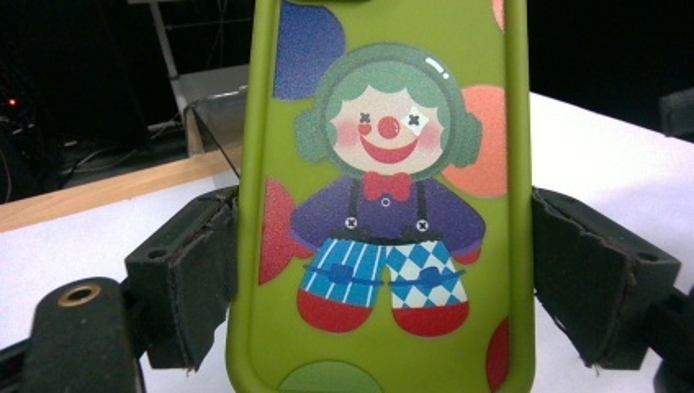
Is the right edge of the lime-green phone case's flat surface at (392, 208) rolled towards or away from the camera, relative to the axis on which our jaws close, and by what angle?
0 deg
